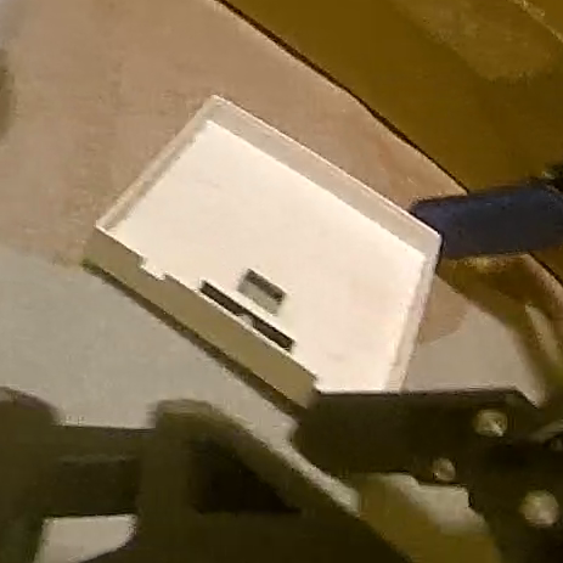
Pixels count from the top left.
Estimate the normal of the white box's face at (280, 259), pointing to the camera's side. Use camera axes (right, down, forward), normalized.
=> x=0.45, y=-0.66, z=-0.60
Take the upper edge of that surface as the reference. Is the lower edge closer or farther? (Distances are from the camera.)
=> Closer.
